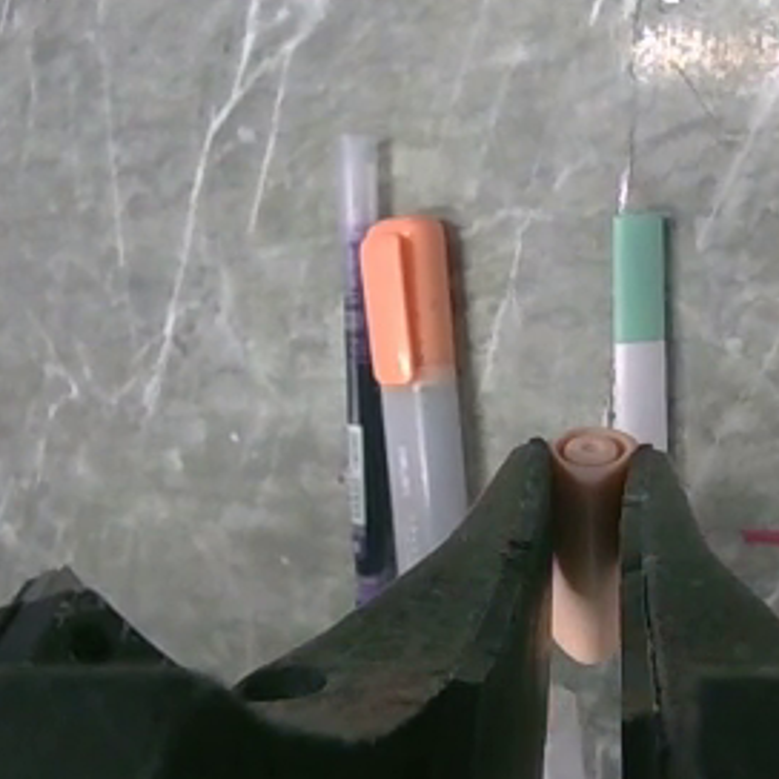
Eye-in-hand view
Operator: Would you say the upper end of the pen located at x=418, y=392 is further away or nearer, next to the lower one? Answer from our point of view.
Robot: Nearer
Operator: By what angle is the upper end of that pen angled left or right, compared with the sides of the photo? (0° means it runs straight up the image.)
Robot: 4 degrees left
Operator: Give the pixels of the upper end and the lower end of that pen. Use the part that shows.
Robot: x=407, y=218 and x=431, y=568
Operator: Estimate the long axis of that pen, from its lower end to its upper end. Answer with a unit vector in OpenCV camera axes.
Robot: x=-0.07, y=-0.98, z=-0.17
